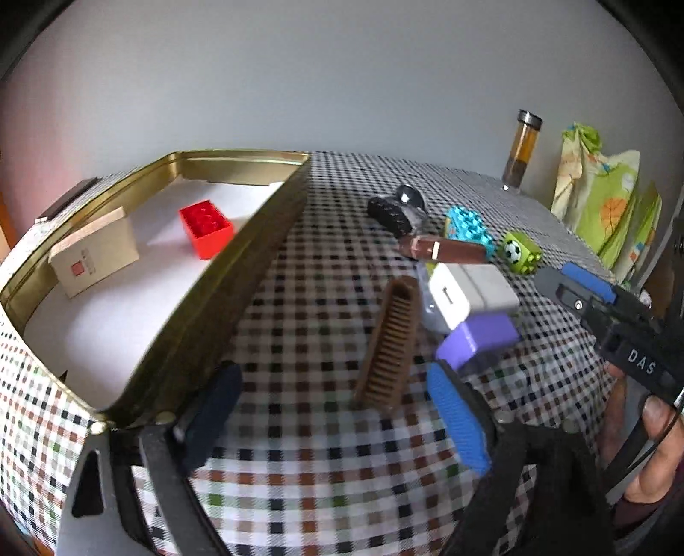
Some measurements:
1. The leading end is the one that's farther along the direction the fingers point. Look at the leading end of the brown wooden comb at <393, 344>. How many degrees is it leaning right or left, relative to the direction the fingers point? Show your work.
Ends: upper <406, 276>; lower <376, 411>
Axis, lower to upper (right, down, forward): (0.29, -0.64, 0.71)
Fingers: (-0.04, -0.21, 0.98)
Result: right by 21°
